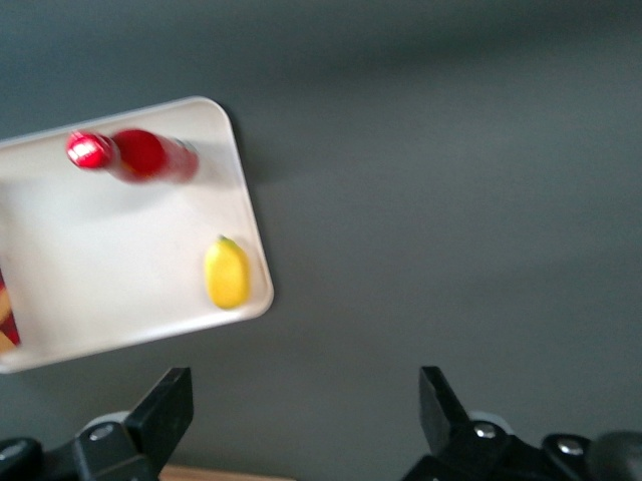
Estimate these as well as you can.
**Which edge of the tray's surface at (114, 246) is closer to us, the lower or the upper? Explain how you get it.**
Normal (right, down, forward): x=0.04, y=0.15, z=-0.99
Result: the upper edge

